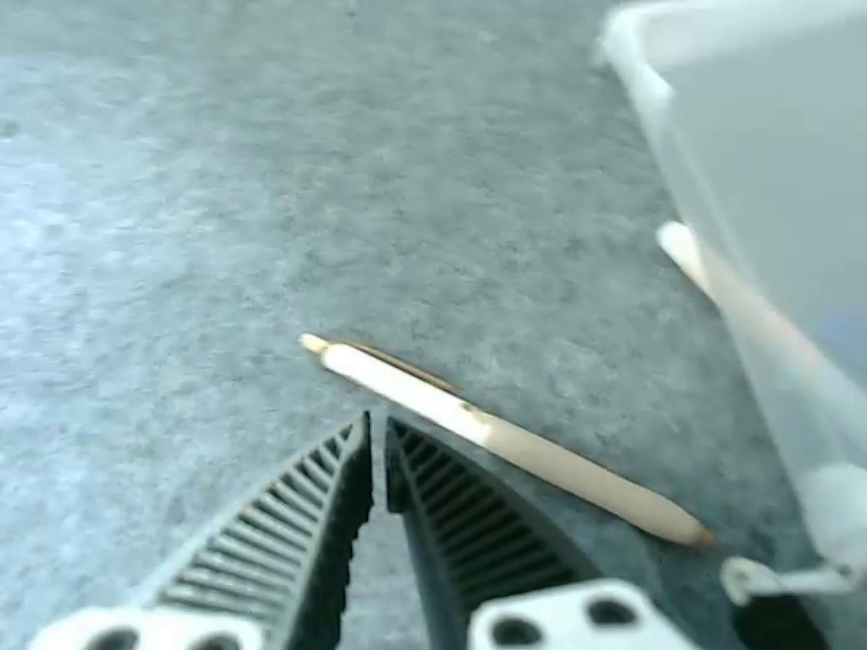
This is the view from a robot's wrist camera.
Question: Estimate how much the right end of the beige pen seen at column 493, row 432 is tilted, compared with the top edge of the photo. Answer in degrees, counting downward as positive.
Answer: 28

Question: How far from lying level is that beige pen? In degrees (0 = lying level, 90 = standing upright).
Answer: 0 degrees.

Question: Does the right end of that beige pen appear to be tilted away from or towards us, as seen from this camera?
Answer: Towards.

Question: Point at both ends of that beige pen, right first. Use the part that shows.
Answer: column 708, row 546 and column 303, row 332

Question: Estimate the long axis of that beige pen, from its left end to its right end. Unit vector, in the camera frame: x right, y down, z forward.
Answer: [0.84, 0.39, -0.38]

